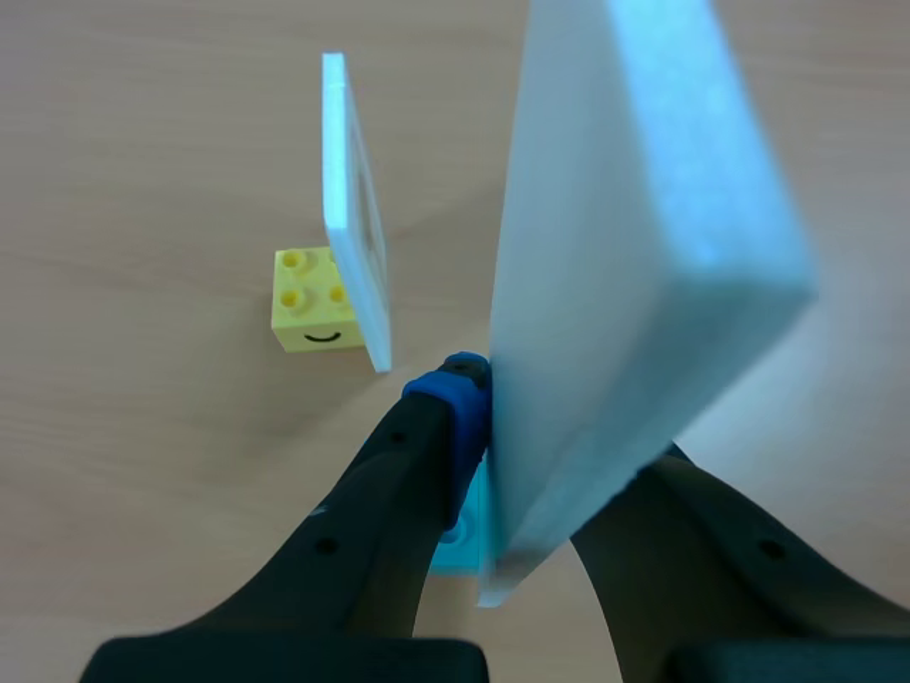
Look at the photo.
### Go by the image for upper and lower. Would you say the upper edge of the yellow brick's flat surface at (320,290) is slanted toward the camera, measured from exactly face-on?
no

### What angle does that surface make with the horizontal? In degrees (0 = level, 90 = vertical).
7 degrees

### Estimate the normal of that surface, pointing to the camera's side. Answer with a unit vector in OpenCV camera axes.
x=0.08, y=-0.37, z=-0.93

